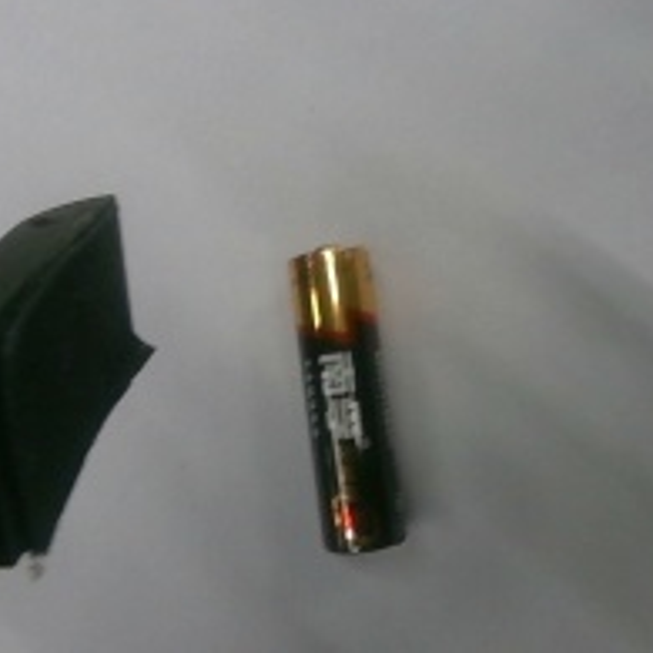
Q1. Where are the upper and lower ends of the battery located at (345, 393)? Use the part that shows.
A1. (329, 245) and (362, 552)

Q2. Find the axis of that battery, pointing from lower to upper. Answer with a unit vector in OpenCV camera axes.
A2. (-0.11, -0.99, -0.01)

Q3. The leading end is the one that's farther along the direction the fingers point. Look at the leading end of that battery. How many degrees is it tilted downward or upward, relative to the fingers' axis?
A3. 67° upward

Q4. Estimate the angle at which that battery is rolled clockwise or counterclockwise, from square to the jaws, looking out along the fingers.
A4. 7° counterclockwise

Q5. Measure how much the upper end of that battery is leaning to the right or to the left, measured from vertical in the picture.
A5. 6° to the left

